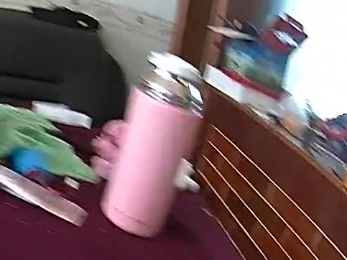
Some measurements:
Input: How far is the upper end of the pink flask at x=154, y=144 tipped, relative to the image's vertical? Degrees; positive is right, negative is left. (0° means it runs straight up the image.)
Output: 16
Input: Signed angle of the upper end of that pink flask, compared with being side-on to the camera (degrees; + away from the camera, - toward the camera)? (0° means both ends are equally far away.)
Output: -13
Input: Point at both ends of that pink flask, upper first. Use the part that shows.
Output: x=176, y=55 and x=126, y=232
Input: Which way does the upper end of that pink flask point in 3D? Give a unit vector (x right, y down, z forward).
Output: (0.32, -0.93, -0.17)
